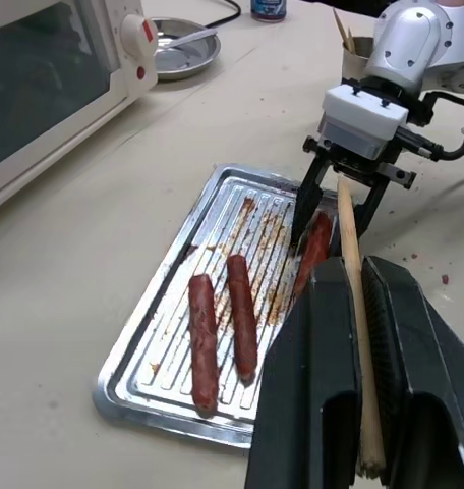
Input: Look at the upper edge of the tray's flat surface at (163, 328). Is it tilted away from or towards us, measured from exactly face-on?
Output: Away.
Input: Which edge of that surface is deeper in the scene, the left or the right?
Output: Left.
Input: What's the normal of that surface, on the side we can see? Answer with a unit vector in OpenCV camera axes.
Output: [-0.09, -0.68, -0.73]
